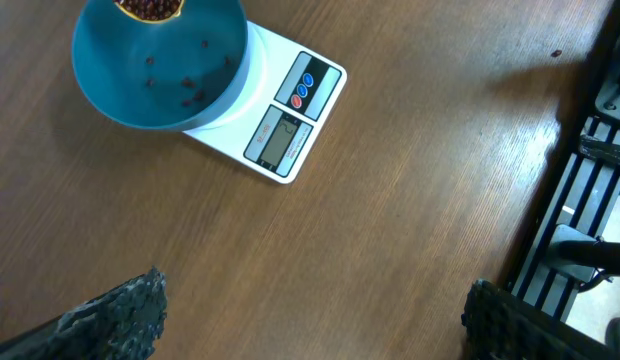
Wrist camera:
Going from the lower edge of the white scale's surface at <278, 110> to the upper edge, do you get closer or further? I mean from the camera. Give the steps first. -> Normal (right, down, forward): (0.03, -0.09, -1.00)
Result: Further
